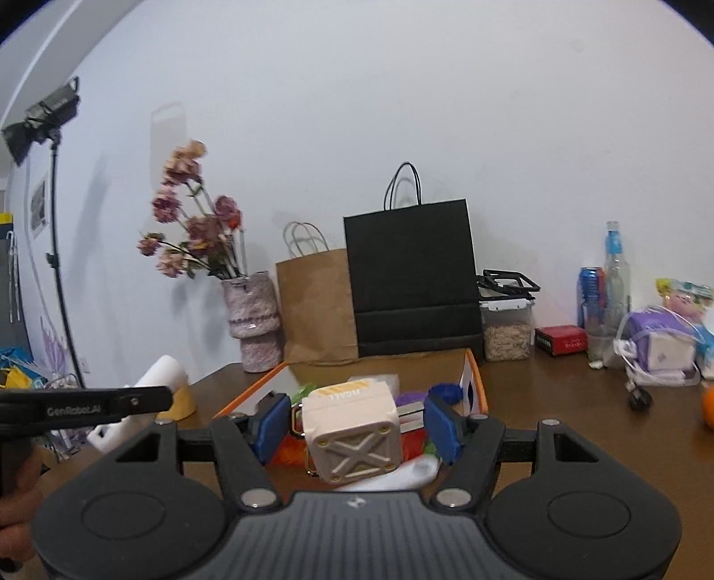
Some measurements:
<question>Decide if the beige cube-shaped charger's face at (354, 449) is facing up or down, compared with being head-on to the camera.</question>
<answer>down</answer>
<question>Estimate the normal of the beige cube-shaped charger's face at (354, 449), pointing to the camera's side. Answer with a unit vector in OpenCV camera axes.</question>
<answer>[0.14, 0.29, -0.95]</answer>
